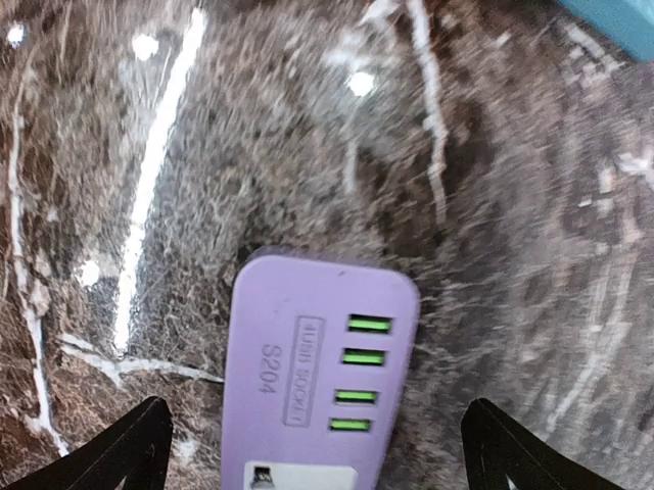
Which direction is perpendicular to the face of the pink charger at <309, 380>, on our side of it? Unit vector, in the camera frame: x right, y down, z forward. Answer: (0.13, 0.07, -0.99)
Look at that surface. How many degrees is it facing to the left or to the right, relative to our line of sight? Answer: right by 5°
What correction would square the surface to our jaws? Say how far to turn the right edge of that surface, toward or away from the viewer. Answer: turn it toward the viewer by 6°
